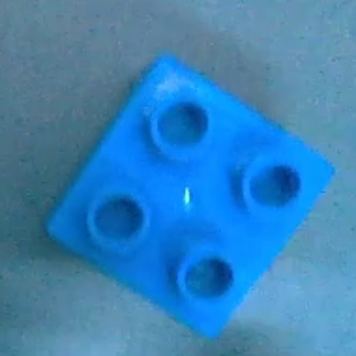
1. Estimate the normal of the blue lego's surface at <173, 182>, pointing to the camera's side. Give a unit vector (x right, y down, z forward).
(0.19, 0.02, -0.98)
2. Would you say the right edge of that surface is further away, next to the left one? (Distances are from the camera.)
yes
